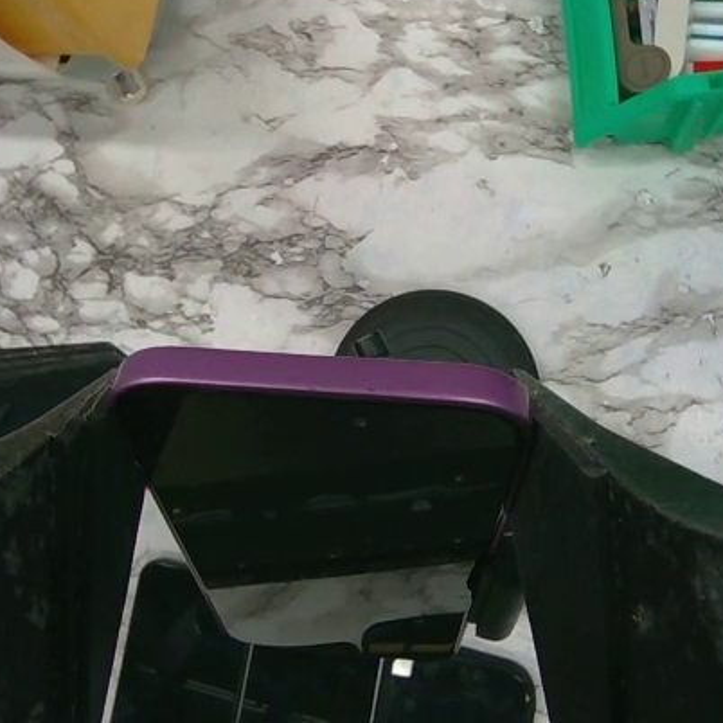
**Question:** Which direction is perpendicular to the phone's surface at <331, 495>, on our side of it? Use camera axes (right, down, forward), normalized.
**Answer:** x=-0.04, y=0.78, z=-0.62

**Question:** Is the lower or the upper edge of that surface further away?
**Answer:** the lower edge

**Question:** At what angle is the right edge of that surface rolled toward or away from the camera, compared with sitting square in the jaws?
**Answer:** toward the camera by 3°

